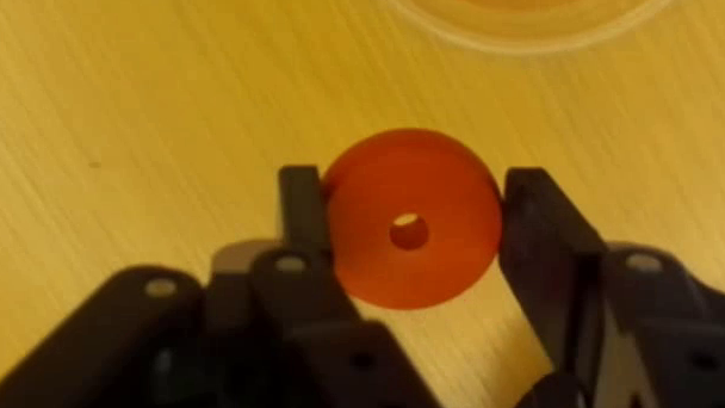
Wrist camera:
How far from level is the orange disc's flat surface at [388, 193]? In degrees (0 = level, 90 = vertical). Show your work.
Normal (right, down, forward): [0.09, 0.41, -0.91]
Up: [-0.08, 0.40, -0.91]
Result: 10°
